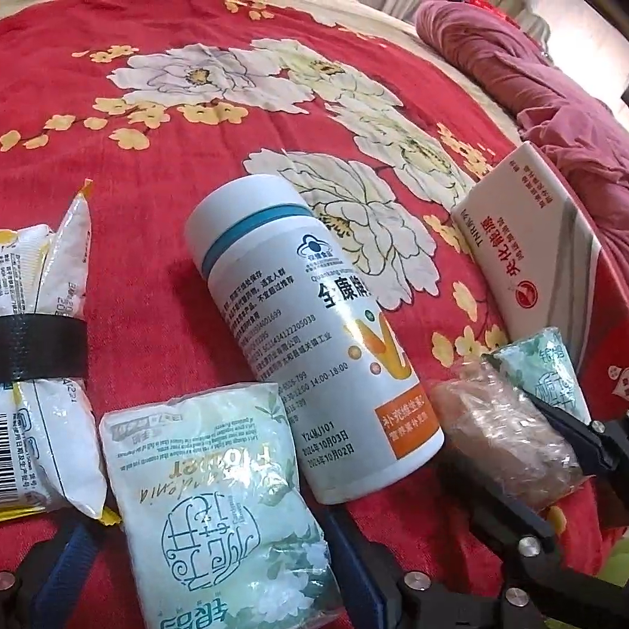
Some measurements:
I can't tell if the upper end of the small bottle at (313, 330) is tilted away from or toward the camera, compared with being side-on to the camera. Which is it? Away
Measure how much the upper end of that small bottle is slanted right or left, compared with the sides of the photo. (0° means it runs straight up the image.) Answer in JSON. {"direction": "left", "degrees": 30}
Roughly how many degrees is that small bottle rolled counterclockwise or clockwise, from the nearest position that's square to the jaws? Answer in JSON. {"direction": "counterclockwise", "degrees": 28}
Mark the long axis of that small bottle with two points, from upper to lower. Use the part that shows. (221, 187) and (390, 484)
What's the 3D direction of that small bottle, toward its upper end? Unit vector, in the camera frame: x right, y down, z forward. [-0.49, -0.84, 0.25]
